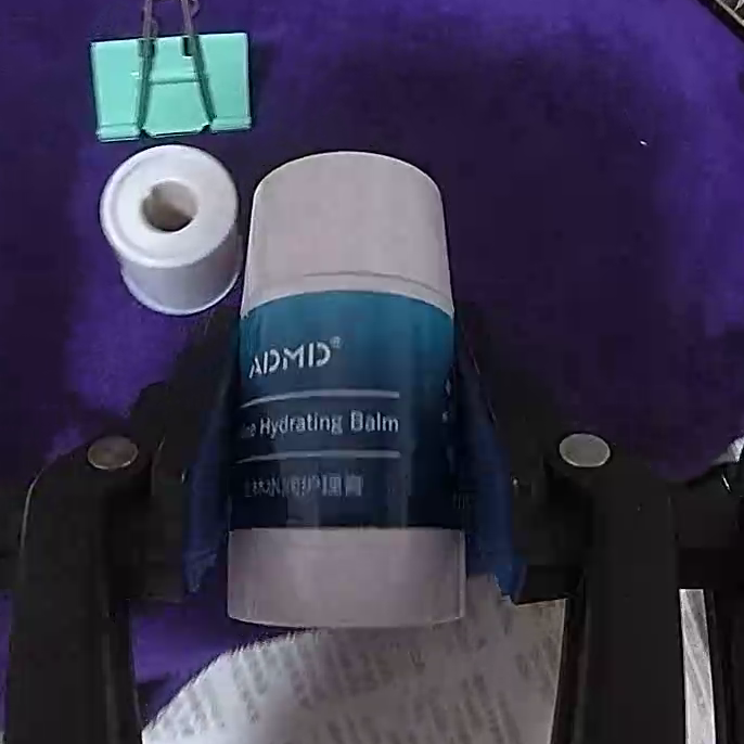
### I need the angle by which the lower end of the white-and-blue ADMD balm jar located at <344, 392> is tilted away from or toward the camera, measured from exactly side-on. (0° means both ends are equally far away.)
toward by 9°

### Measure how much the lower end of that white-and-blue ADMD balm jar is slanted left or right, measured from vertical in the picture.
right by 2°

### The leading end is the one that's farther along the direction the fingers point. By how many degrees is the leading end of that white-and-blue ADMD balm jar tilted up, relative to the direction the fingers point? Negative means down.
46

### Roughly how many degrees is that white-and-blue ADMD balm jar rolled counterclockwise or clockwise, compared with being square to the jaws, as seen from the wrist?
counterclockwise by 2°

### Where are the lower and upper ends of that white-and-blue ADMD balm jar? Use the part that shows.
<351, 628> and <337, 153>

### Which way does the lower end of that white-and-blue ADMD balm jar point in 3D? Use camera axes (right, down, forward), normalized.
[0.04, 0.98, -0.17]

